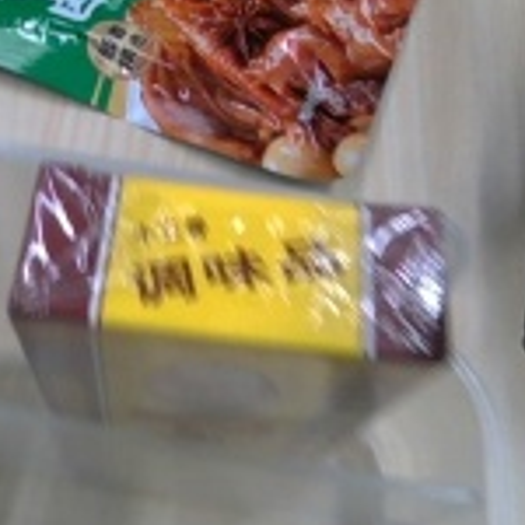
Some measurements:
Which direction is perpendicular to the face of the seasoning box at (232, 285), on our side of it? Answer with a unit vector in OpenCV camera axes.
(0.12, -0.34, -0.93)
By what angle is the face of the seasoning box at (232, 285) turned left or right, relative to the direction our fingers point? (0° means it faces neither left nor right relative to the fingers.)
0 degrees
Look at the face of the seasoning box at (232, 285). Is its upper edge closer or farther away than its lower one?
farther away
